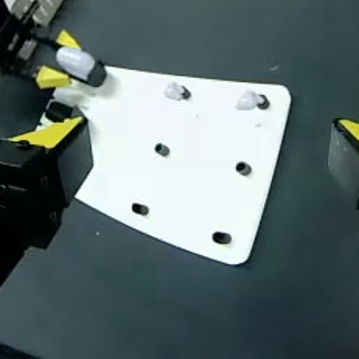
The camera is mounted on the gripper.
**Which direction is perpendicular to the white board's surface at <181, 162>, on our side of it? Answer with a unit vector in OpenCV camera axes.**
(-0.47, -0.21, -0.86)

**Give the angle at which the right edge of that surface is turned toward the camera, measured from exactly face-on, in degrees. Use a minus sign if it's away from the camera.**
29

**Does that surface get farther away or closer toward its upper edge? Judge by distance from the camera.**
Farther away.

